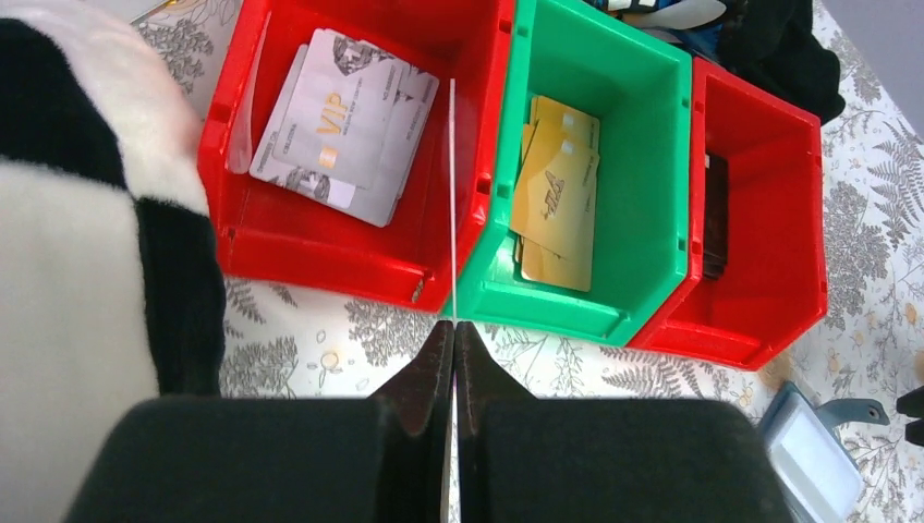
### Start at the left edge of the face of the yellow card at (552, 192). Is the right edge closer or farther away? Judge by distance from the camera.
farther away

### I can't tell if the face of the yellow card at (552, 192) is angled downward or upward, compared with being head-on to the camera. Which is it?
upward

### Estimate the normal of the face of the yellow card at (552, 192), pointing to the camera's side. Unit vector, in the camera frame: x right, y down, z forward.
(0.38, -0.16, -0.91)

